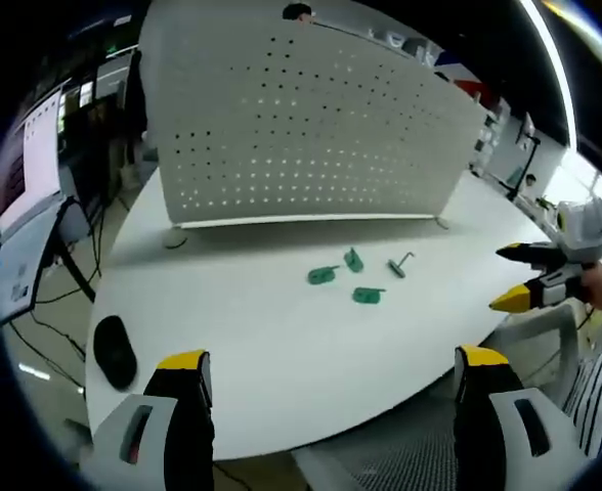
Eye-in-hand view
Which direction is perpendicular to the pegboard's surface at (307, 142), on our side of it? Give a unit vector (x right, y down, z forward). [0.26, 0.67, -0.70]
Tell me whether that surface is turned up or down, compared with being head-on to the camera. Down.
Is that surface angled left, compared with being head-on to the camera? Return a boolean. False
